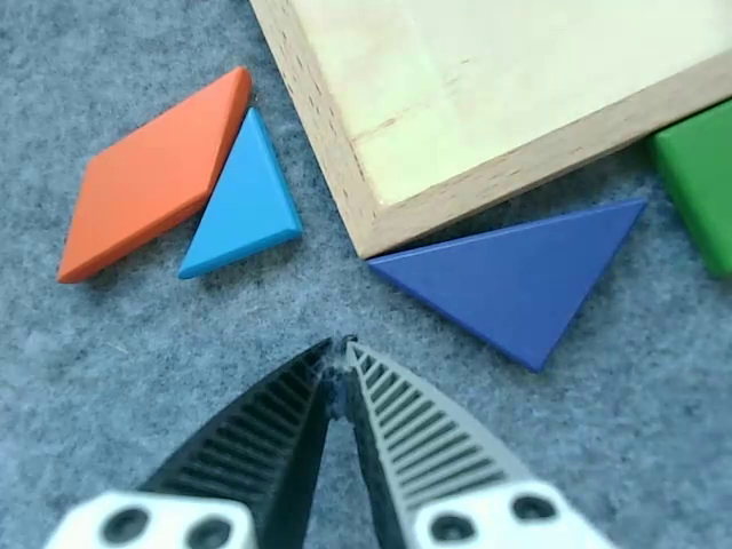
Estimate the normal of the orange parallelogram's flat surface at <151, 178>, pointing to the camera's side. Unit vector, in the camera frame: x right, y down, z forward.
[-0.17, -0.07, -0.98]
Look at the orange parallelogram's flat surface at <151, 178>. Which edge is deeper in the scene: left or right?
The left edge
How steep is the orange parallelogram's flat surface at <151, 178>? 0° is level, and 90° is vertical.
1 degree
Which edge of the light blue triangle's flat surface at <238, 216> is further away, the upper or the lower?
The upper edge
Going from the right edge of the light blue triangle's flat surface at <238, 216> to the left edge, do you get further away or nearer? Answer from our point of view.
Further away
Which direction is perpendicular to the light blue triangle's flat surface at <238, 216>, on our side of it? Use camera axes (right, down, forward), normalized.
[-0.16, -0.07, -0.99]
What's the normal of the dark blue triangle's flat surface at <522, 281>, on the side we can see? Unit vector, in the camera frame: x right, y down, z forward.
[-0.17, -0.07, -0.98]
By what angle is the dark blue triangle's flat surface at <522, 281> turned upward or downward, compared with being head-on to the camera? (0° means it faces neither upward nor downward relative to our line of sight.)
3 degrees upward
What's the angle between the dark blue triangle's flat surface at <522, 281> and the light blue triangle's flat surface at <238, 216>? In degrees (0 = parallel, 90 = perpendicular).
1 degree
